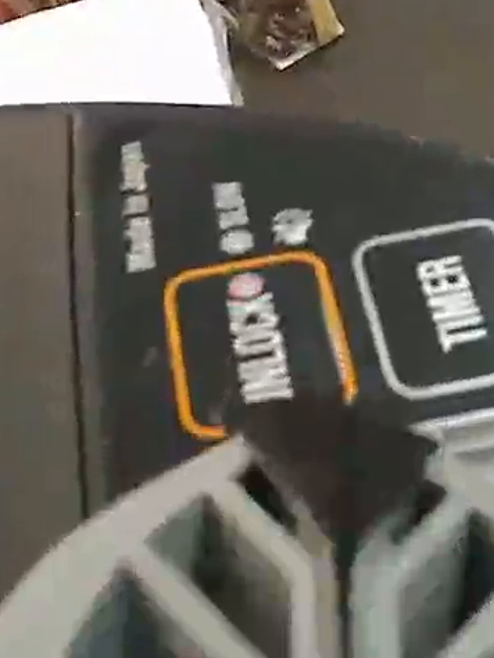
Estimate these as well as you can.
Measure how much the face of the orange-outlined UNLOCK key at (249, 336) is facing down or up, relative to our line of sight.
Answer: 39° up.
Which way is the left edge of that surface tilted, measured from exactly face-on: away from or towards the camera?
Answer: Away from the camera.
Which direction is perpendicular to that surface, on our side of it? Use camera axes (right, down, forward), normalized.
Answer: [-0.11, -0.64, -0.76]
